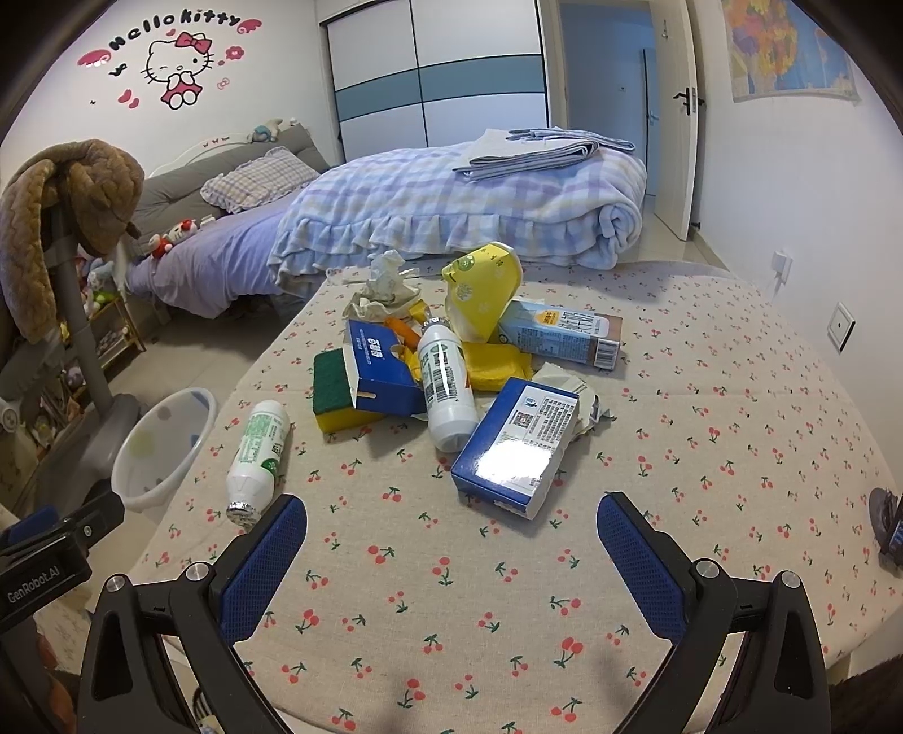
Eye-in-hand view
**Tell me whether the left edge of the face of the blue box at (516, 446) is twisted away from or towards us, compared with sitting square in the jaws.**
Away

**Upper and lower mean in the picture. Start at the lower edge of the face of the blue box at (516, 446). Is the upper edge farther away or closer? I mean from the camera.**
Farther away

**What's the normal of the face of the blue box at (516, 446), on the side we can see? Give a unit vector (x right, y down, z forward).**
(-0.23, -0.71, -0.67)

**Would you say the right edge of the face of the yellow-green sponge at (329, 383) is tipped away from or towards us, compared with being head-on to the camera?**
Towards

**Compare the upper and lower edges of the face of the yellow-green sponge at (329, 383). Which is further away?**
Upper

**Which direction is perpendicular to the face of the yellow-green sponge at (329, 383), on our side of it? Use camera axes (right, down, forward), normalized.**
(-0.12, -0.77, -0.63)

